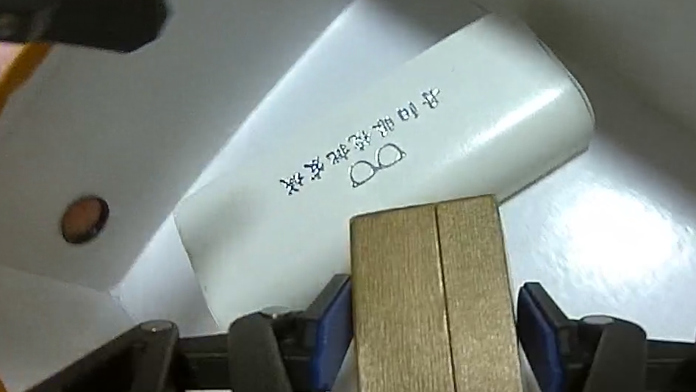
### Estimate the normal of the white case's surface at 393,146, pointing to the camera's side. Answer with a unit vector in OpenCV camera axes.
[-0.40, -0.27, -0.87]

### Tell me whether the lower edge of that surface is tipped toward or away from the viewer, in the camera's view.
toward

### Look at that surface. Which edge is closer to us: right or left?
right

